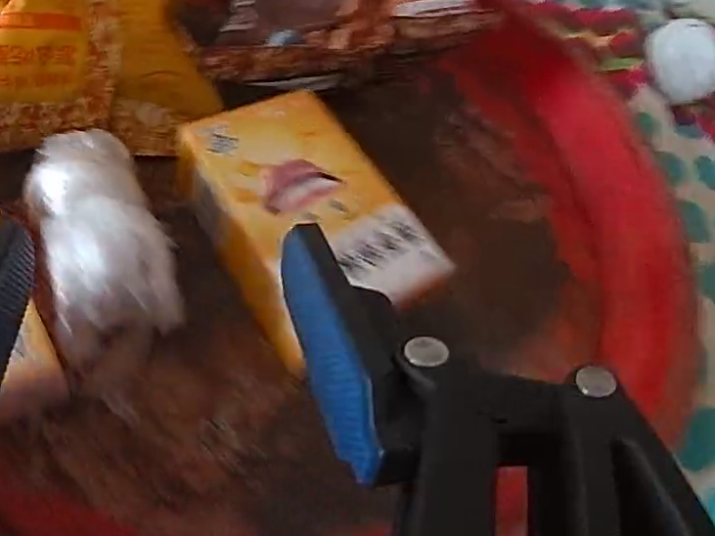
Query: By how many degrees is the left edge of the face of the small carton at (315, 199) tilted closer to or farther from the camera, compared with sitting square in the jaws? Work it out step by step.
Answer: Normal (right, down, forward): [0.27, -0.49, -0.83]
Line between the fingertips: [0.94, -0.05, 0.34]
Result: 0 deg
